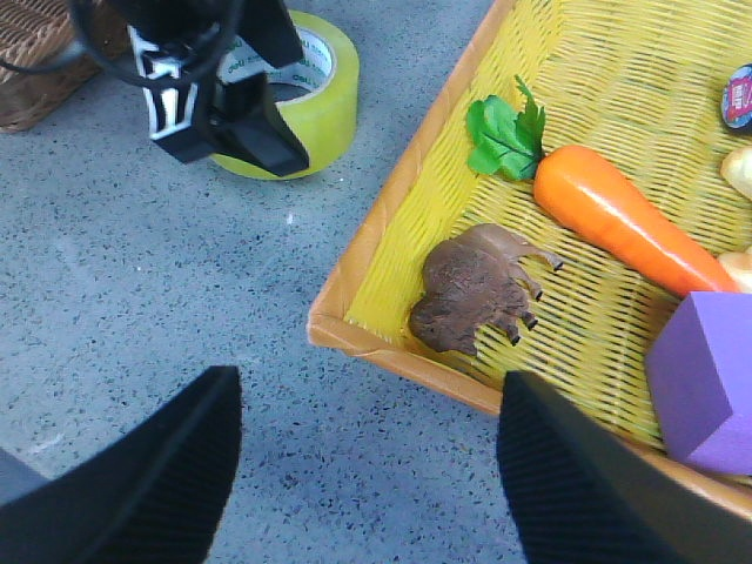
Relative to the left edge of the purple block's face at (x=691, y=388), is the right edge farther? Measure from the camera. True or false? False.
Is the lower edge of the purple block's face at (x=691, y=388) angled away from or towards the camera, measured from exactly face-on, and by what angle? Towards by 7 deg.
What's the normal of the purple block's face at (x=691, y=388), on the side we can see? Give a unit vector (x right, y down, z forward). x=-0.99, y=-0.10, z=0.02
